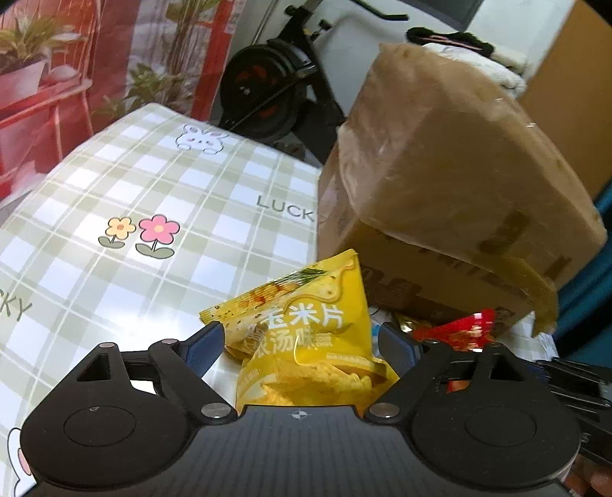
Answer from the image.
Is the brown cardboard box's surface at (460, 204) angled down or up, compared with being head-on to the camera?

down

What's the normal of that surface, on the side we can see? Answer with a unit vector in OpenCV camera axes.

[-0.11, 0.70, -0.71]

